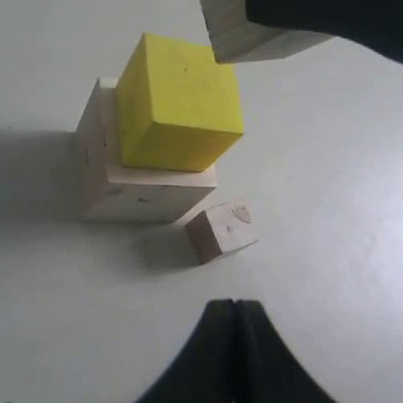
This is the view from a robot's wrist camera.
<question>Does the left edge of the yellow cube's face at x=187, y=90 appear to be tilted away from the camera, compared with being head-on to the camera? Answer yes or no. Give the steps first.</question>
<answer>Normal (right, down, forward): [0.42, -0.36, -0.83]
Result: no</answer>
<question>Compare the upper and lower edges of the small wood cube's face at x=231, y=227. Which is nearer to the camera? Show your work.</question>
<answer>Normal (right, down, forward): [0.41, -0.35, -0.84]
Result: lower</answer>
